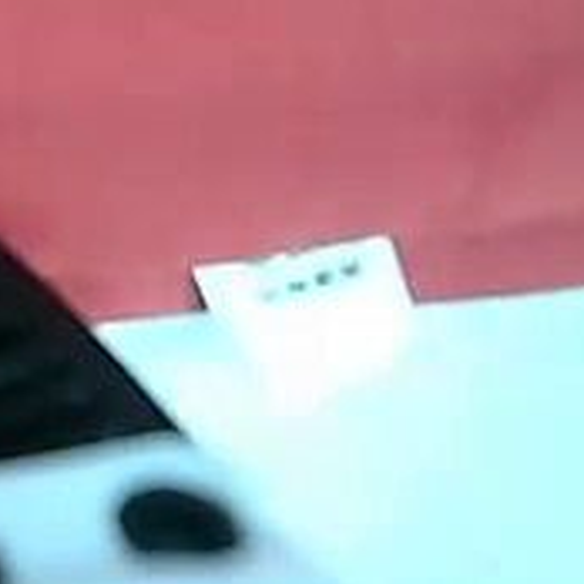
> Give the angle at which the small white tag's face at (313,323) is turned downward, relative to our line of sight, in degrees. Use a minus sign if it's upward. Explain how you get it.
Normal (right, down, forward): (0.32, 0.58, -0.75)
Result: 39
